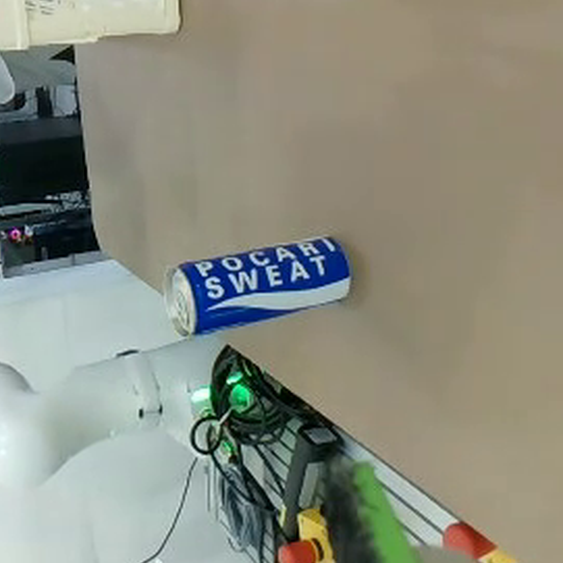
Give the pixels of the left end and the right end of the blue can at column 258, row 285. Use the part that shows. column 167, row 307 and column 348, row 263
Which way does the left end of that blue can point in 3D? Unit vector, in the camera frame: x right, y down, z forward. (-0.88, 0.21, -0.43)
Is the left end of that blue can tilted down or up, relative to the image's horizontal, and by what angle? Down by 14 degrees.
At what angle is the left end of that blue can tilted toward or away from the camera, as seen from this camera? Toward by 24 degrees.
